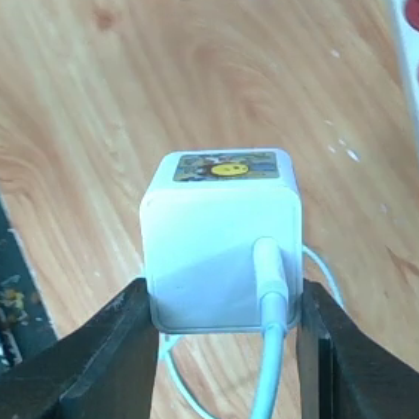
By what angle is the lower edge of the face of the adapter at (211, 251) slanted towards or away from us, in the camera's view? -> 21° away from us.
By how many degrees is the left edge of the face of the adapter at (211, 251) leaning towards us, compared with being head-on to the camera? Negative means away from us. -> -4
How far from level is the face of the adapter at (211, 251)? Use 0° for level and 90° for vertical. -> 34°.
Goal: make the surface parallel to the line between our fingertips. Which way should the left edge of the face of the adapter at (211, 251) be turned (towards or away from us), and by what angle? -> 0°.
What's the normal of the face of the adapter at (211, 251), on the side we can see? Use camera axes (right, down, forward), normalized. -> (-0.06, 0.30, -0.95)
